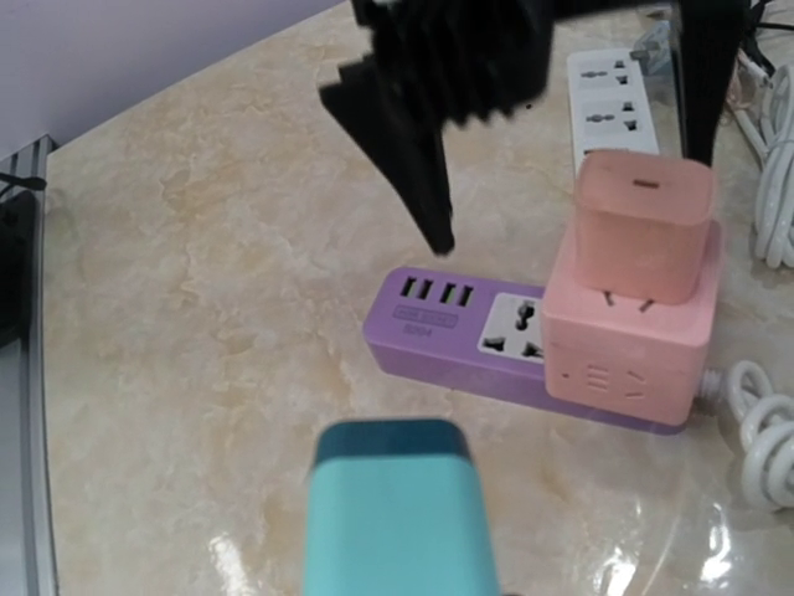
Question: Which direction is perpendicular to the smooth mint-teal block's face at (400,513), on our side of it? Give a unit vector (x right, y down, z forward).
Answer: [0.07, -0.82, -0.57]

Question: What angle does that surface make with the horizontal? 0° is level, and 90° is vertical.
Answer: 24 degrees.

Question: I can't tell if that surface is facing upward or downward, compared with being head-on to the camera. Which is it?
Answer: Upward.

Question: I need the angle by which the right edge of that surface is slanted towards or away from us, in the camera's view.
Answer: Away from us by 5 degrees.

